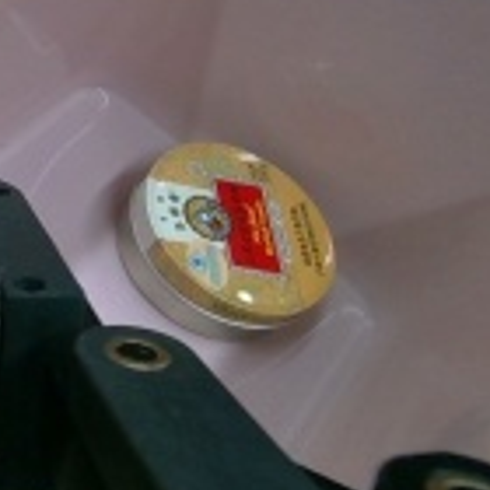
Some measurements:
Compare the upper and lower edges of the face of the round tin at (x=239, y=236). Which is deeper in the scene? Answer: upper
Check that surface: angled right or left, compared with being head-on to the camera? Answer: right
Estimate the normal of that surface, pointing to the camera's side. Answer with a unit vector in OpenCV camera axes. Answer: (0.53, -0.46, -0.71)
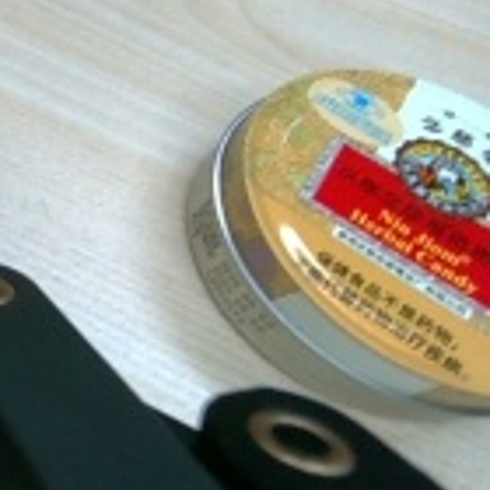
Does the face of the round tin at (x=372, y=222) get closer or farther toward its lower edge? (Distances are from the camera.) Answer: closer
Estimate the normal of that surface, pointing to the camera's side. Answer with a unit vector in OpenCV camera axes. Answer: (0.49, -0.41, -0.77)
